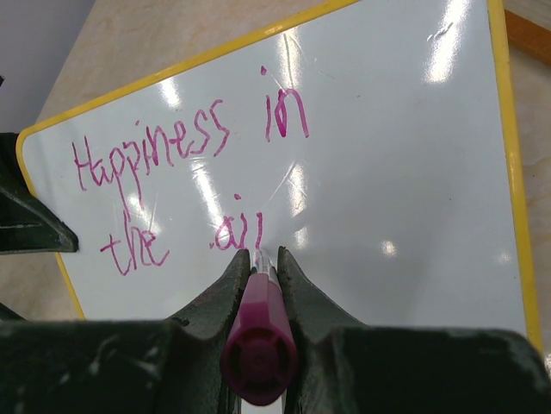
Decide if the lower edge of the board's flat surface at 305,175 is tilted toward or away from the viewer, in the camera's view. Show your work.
Normal (right, down, forward): [-0.38, 0.25, -0.89]
Result: Away.
